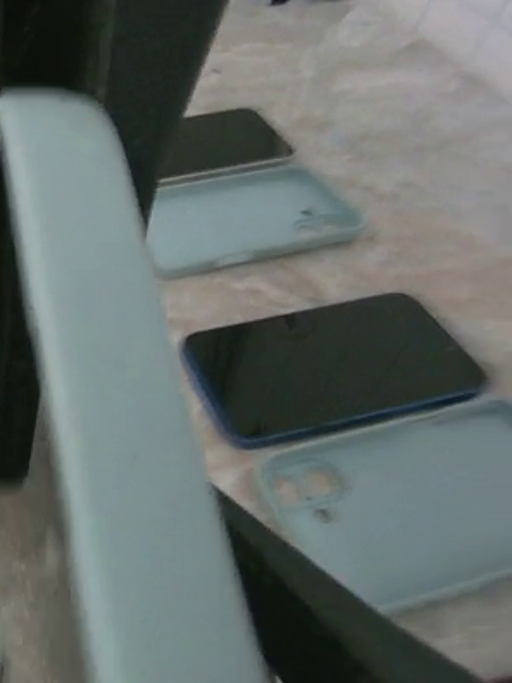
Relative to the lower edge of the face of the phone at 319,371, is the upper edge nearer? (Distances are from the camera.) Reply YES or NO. NO
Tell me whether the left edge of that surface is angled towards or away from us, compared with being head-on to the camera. towards
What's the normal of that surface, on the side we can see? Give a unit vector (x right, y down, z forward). x=0.25, y=-0.64, z=-0.73
